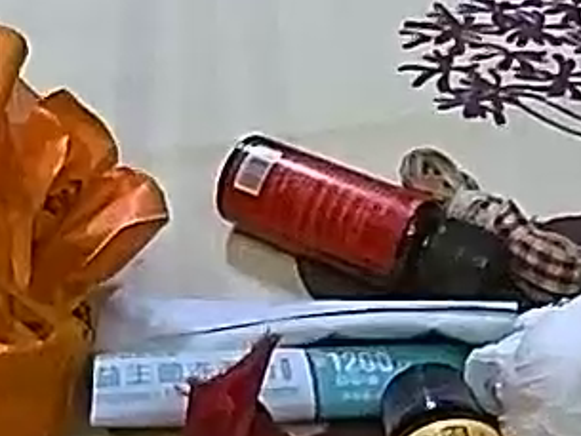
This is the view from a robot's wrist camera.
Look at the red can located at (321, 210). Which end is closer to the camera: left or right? right
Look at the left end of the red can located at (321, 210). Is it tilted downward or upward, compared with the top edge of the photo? up
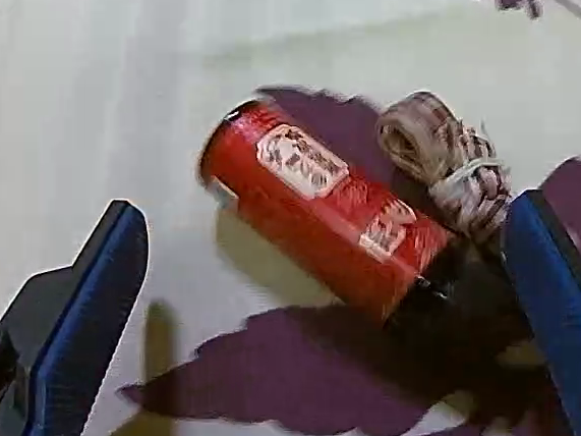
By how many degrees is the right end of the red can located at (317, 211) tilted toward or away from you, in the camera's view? 14° toward
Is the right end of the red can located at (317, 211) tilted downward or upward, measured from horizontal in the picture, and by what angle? 39° down
